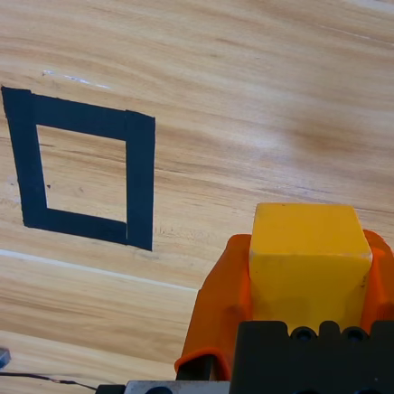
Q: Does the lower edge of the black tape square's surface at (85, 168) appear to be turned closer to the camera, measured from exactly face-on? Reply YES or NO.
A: NO
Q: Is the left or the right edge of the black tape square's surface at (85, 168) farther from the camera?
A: Left.
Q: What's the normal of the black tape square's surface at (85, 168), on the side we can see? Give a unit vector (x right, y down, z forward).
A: [-0.31, 0.36, -0.88]
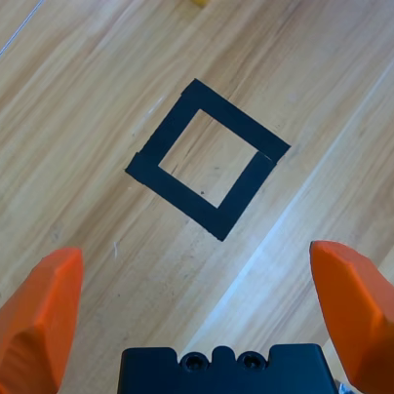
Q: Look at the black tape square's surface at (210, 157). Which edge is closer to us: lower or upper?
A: Lower.
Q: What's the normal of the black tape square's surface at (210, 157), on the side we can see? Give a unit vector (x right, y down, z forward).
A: [0.04, -0.17, -0.98]
